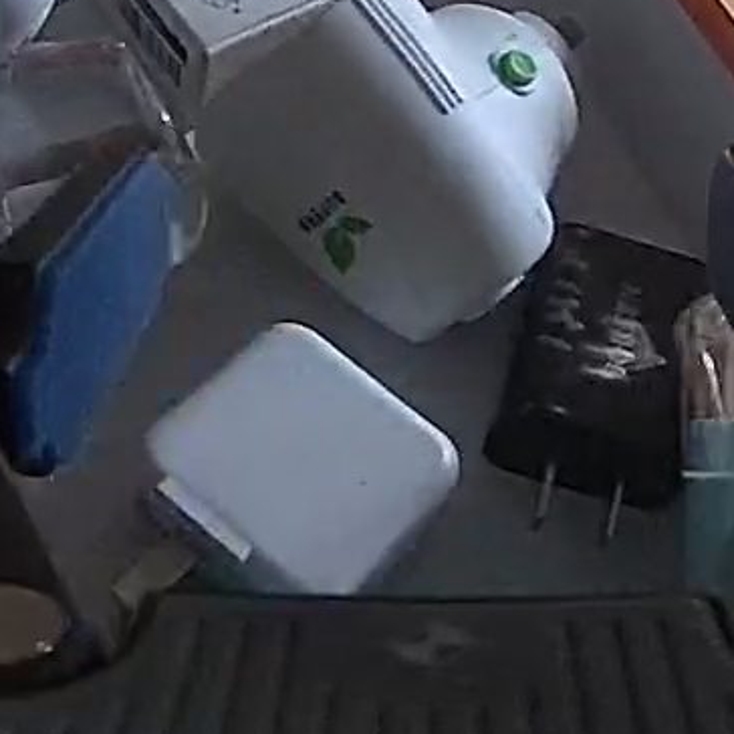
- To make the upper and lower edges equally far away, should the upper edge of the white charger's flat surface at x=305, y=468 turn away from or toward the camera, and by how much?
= Turn it toward the camera by 25°
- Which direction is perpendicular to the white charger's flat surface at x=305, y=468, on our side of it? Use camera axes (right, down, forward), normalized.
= x=0.22, y=-0.47, z=-0.85
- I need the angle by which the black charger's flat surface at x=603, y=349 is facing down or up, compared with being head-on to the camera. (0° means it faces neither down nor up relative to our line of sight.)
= Up by 31°
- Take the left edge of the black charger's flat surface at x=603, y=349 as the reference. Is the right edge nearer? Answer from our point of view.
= No
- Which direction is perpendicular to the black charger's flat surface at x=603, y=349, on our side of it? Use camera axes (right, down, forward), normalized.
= x=0.20, y=-0.47, z=-0.86
